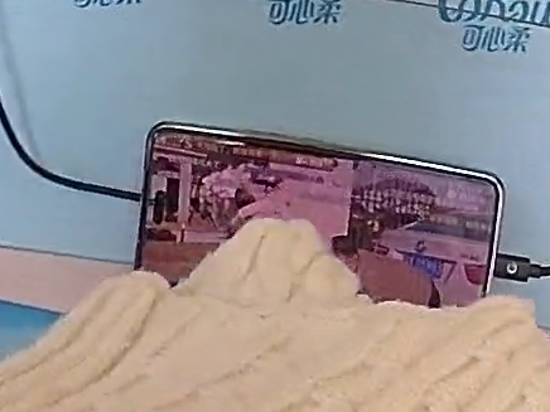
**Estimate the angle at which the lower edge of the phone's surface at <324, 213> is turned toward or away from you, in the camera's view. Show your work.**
Normal (right, down, forward): [-0.07, 0.03, -1.00]
Result: 2° away.

